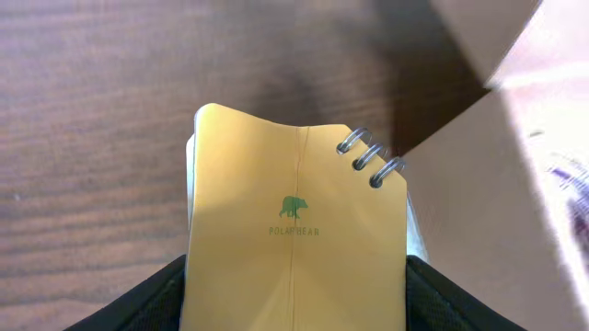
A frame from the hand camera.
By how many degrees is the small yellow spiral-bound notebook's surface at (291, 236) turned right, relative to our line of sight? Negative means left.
6

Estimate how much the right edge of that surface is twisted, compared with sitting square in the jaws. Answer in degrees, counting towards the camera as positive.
-7

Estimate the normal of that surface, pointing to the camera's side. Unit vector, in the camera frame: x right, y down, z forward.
[0.12, -0.22, -0.97]

